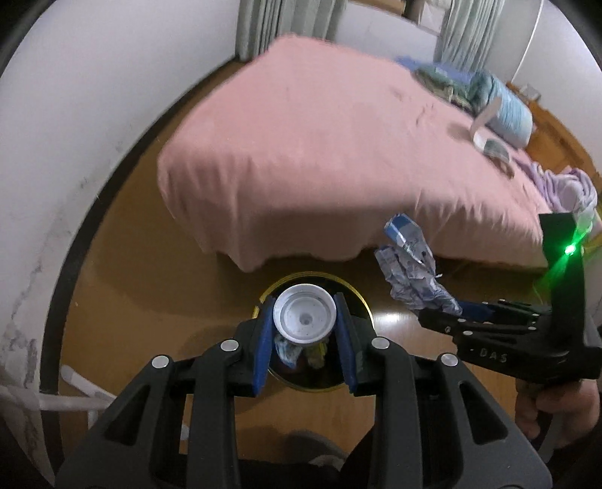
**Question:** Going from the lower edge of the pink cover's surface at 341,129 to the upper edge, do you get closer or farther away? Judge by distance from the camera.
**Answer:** farther away

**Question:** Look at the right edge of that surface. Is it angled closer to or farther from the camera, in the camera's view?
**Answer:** farther

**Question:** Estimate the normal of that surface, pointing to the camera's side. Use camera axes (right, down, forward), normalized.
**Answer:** [0.18, -0.52, -0.83]

